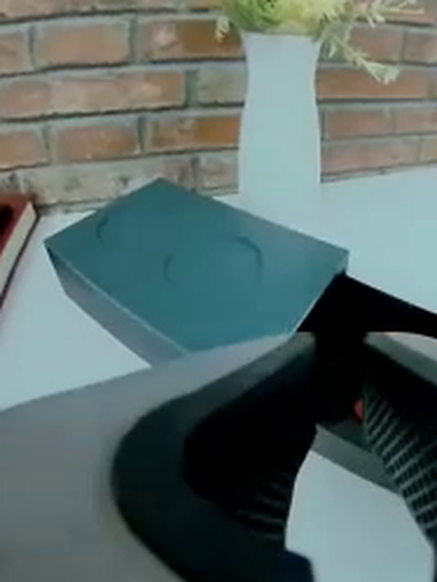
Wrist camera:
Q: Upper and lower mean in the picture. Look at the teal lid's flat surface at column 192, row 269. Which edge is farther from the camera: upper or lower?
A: upper
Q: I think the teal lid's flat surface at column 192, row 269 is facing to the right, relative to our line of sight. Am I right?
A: no
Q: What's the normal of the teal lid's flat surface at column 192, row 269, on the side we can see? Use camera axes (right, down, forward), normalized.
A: x=-0.11, y=-0.67, z=-0.73
